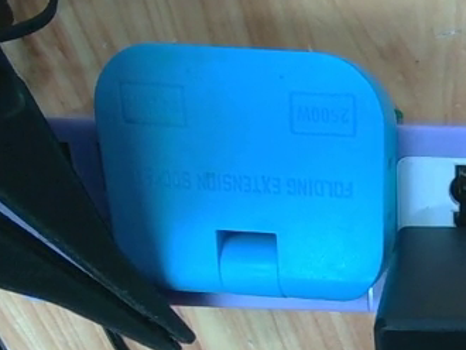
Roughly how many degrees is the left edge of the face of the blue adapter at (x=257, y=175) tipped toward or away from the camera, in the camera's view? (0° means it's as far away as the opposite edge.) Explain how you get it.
Normal (right, down, forward): x=-0.39, y=0.13, z=-0.91
Result: away from the camera by 21 degrees
